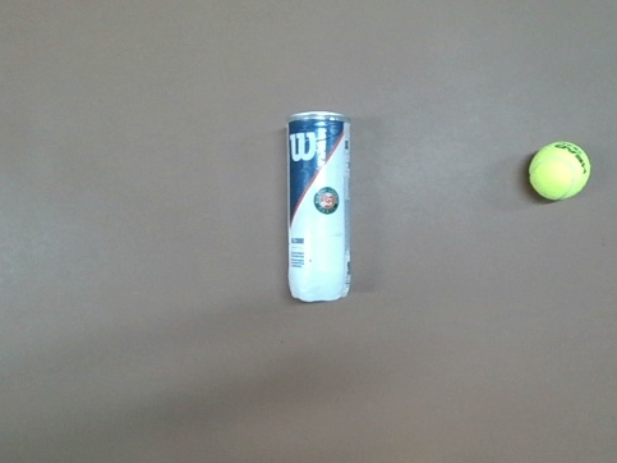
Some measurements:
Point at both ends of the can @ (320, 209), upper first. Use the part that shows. (323, 111) and (317, 301)
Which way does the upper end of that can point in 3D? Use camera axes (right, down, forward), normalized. x=0.03, y=-1.00, z=-0.02
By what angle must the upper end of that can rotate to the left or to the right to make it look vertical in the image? Turn it left by 2 degrees
